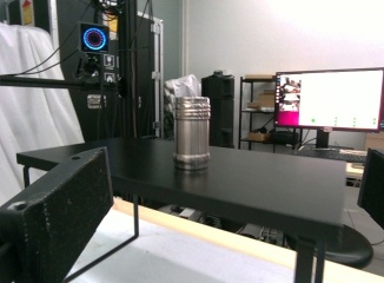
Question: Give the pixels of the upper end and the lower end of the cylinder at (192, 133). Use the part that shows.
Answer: (194, 96) and (190, 169)

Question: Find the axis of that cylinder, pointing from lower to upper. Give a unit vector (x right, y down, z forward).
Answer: x=0.06, y=-0.98, z=-0.18

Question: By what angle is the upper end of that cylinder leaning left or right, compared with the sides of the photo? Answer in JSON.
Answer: {"direction": "right", "degrees": 3}

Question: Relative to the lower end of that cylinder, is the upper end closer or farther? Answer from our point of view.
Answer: Closer.

